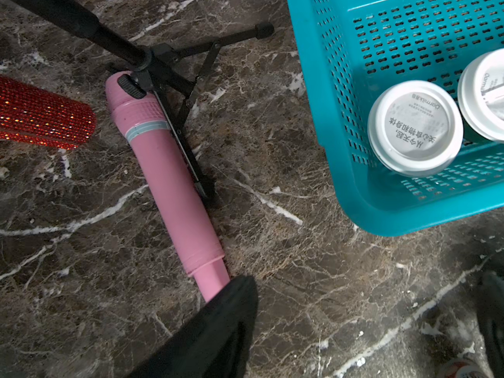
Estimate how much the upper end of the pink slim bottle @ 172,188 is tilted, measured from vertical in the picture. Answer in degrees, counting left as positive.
23
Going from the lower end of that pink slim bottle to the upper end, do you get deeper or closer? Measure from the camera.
deeper
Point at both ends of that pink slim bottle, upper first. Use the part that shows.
122,72 and 218,294
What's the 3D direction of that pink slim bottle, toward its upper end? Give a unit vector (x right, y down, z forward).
(-0.44, -0.88, 0.18)
